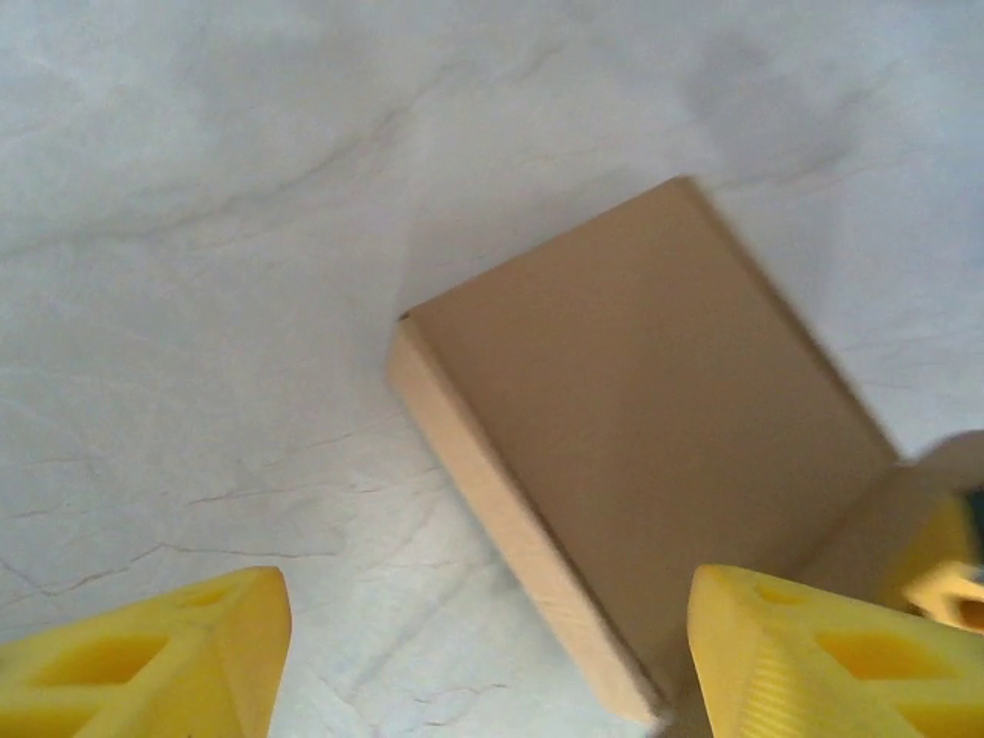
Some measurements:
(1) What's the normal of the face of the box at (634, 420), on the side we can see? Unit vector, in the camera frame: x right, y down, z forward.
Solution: (0.26, -0.33, -0.91)
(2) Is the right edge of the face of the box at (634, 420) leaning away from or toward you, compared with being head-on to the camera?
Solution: Away.
